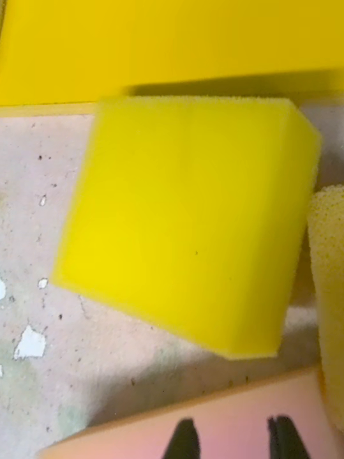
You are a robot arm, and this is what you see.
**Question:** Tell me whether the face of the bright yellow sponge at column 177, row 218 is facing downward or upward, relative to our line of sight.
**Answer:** Upward

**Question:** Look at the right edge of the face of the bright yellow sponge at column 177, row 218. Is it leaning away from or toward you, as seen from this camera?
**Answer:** Toward me

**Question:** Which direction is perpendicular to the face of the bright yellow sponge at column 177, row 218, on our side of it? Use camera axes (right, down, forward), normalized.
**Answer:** [-0.54, -0.16, -0.83]

